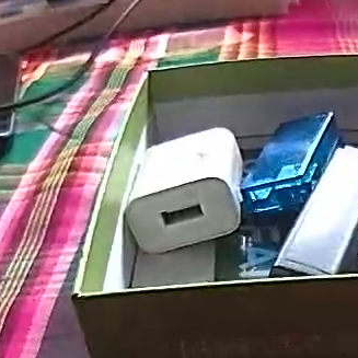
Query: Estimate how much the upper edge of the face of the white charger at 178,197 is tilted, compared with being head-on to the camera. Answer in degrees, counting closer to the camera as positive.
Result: 25
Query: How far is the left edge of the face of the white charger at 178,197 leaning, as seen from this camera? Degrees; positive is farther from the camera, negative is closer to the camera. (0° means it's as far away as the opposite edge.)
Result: 6
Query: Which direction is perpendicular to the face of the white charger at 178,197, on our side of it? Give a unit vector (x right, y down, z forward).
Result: [-0.10, 0.40, -0.91]
